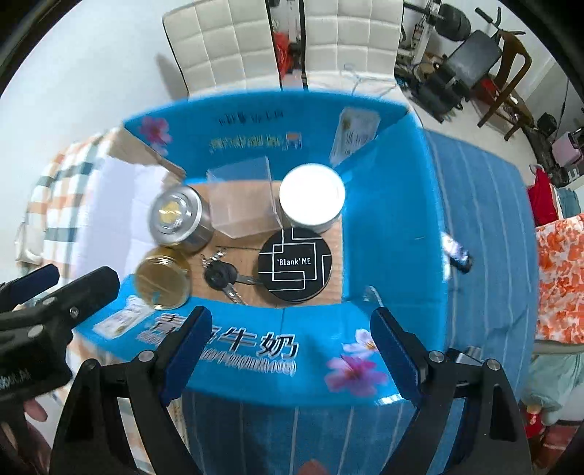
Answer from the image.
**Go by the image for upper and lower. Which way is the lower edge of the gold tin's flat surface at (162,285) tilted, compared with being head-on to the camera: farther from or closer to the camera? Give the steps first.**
Normal (right, down, forward): (0.29, 0.30, -0.91)
Result: Farther

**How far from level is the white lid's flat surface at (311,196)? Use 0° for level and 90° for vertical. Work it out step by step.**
Normal (right, down, forward): (-0.08, -0.20, -0.98)
Up: (-0.05, -0.24, -0.97)
Result: 3 deg

